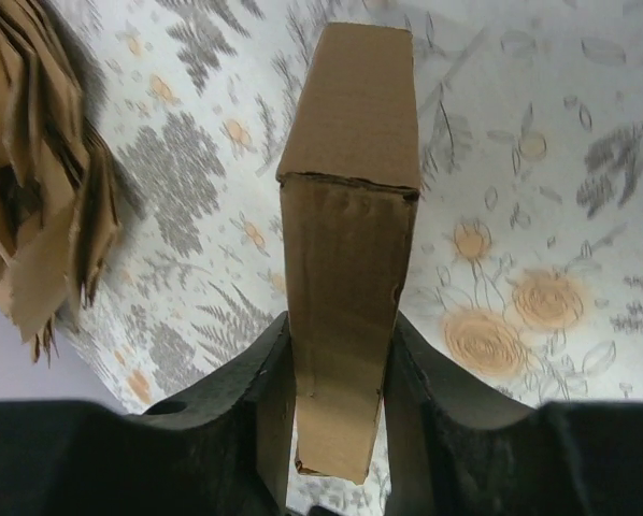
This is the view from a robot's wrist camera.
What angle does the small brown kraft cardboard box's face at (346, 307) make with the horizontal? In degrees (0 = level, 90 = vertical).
27 degrees.

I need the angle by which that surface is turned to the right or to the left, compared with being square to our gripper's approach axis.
To the left by 7 degrees.

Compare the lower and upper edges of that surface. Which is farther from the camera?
The lower edge.

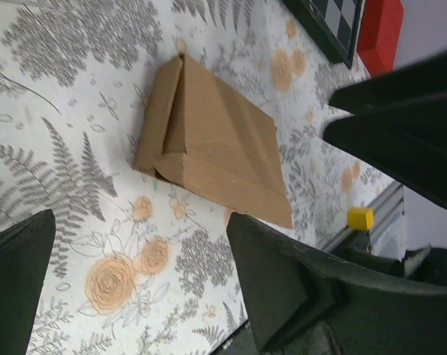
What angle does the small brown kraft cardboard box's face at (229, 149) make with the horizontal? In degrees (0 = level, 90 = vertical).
18 degrees.

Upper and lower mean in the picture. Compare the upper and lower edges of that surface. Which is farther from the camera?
The upper edge.

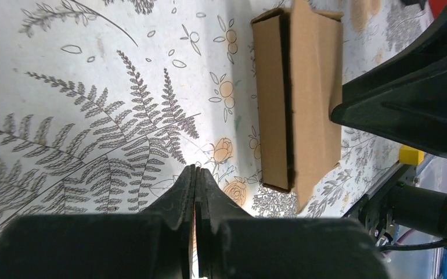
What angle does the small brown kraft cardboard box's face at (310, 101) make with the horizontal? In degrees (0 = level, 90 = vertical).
8 degrees.

